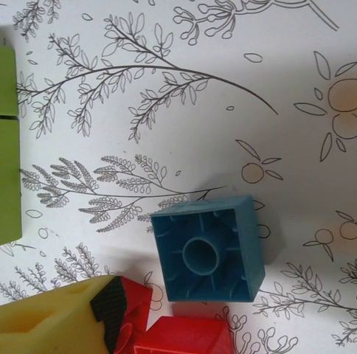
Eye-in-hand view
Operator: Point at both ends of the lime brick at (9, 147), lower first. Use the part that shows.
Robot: (11, 243) and (7, 47)
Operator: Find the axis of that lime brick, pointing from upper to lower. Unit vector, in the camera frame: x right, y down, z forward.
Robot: x=-0.07, y=0.98, z=0.18
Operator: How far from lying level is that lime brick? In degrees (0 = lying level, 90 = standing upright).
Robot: 1°.
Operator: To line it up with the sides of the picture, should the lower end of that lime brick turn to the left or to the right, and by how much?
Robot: Turn it left by 1°.
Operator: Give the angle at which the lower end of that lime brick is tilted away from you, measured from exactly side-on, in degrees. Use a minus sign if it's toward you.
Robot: 7
